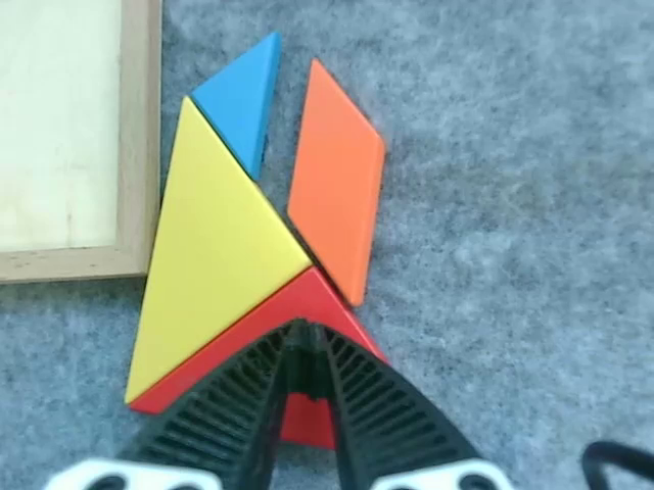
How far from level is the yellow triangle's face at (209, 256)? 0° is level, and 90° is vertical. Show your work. Normal (right, down, forward): (-0.21, -0.14, -0.97)
Up: (-0.17, -0.11, -0.98)
Result: 3 degrees.
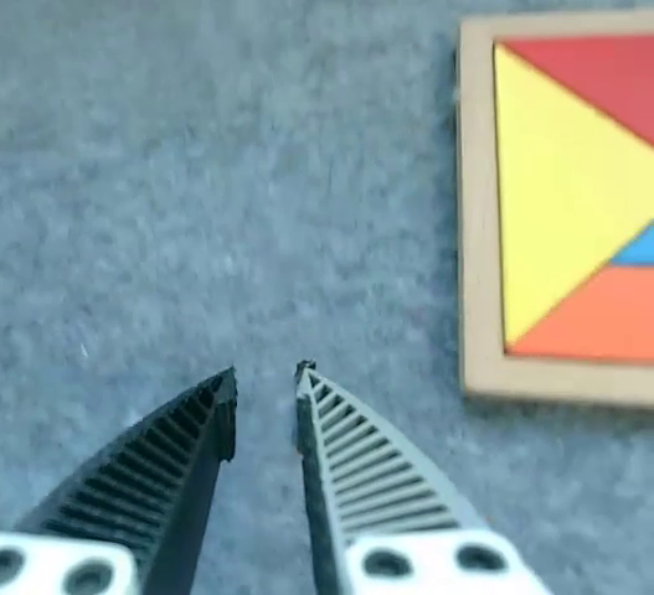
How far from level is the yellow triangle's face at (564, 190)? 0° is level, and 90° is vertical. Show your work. Normal (right, down, forward): (-0.06, -0.36, -0.93)
Up: (-0.04, -0.33, -0.94)
Result: 2 degrees.
